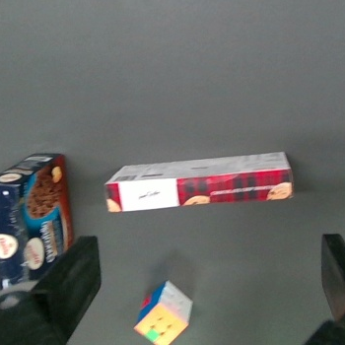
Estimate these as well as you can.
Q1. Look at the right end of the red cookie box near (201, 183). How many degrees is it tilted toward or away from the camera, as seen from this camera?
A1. 6 degrees toward

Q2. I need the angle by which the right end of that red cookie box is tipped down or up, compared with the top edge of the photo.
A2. 7 degrees up

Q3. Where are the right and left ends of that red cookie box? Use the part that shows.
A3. (291, 172) and (106, 194)

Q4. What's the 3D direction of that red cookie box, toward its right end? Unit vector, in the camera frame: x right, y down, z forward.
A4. (0.98, -0.10, -0.16)

